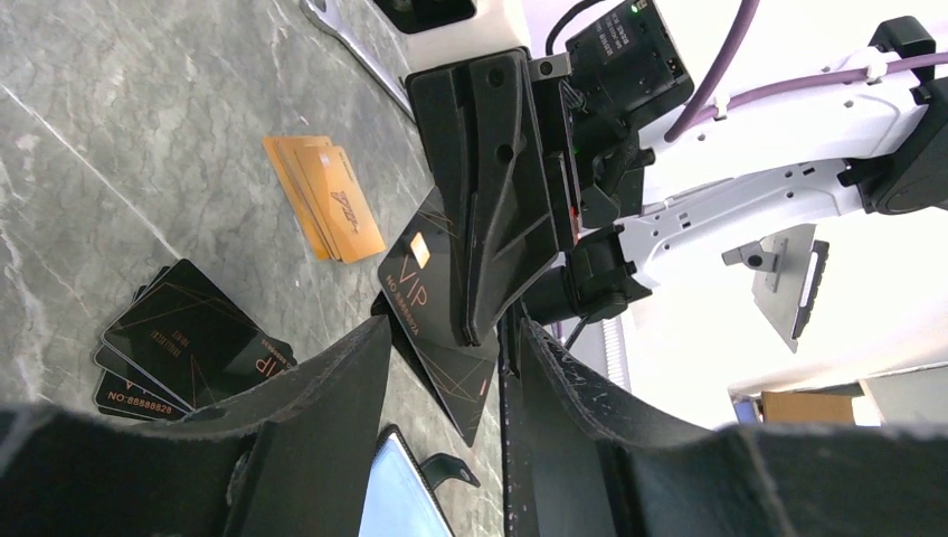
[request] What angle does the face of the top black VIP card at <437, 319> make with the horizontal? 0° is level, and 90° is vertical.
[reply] 15 degrees
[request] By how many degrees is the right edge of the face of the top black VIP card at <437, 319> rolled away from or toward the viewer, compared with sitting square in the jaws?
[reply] Away from the viewer by 67 degrees
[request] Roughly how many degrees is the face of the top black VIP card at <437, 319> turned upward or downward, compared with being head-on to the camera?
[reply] Upward by 6 degrees
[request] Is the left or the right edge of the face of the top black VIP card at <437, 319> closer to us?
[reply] The left edge
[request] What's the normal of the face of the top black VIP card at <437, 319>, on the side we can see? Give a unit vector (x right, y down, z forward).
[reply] [0.92, -0.09, -0.38]
